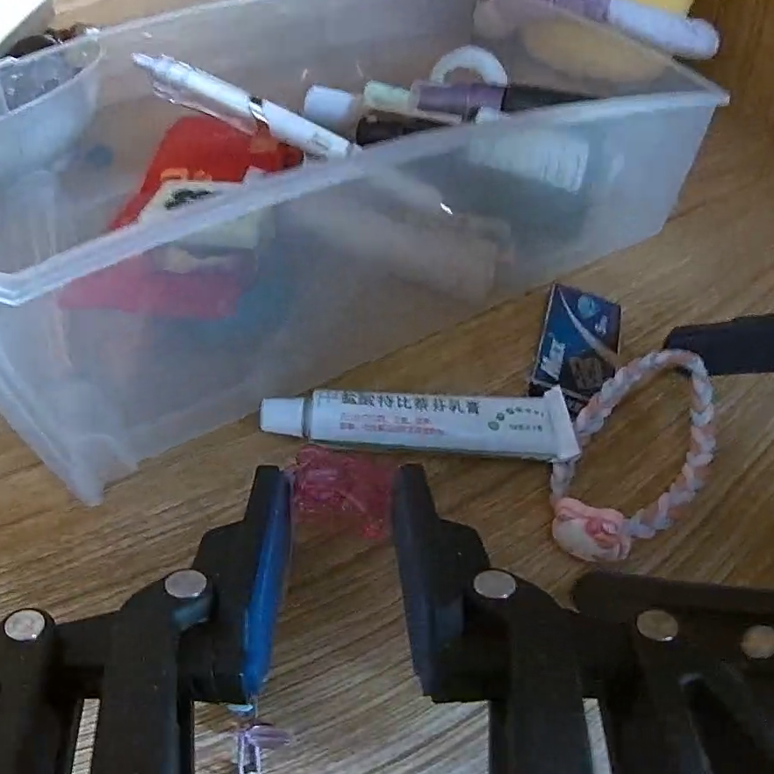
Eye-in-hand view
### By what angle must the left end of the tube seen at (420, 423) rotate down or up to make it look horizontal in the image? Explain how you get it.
Ends: left (260, 410); right (579, 432)
Result: Turn it down by 4 degrees.

